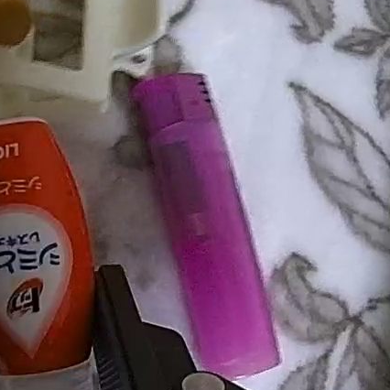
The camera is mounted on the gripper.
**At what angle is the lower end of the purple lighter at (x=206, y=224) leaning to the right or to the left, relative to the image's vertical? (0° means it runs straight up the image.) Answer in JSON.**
{"direction": "right", "degrees": 14}

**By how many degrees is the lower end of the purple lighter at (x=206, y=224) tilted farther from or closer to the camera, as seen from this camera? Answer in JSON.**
{"direction": "closer", "degrees": 5}

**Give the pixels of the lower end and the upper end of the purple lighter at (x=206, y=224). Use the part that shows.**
(x=240, y=379) and (x=163, y=71)

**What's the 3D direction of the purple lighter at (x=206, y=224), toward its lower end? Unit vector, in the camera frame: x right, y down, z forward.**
(0.26, 0.96, -0.14)

